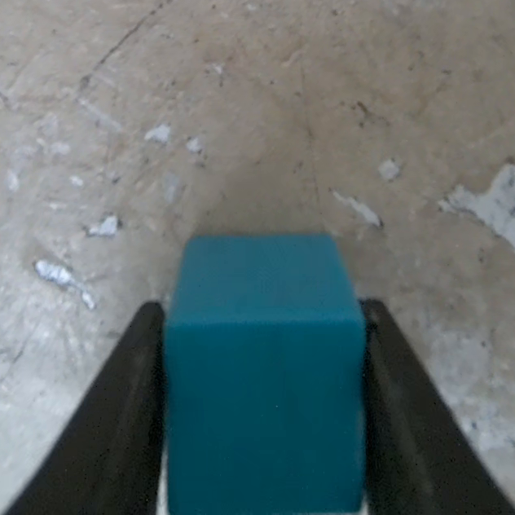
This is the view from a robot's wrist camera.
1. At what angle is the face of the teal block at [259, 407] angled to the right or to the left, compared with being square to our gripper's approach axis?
2° to the right
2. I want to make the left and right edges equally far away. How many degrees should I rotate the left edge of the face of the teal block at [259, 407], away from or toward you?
turn it 3° away from me
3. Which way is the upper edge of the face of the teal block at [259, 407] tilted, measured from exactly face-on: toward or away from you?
toward me
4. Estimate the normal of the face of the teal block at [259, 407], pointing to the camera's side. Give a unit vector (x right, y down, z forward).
(0.05, 0.37, -0.93)
